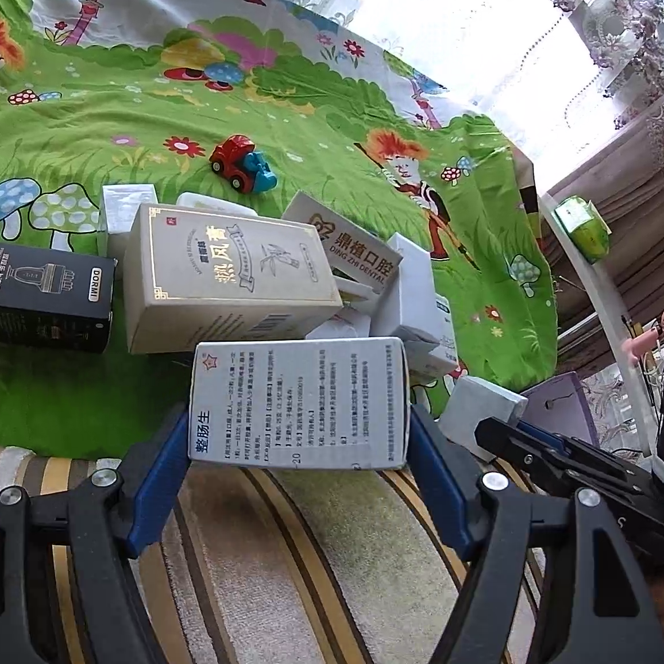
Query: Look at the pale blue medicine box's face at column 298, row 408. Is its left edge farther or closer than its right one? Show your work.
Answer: Normal (right, down, forward): [-0.10, -0.32, -0.94]
Result: farther
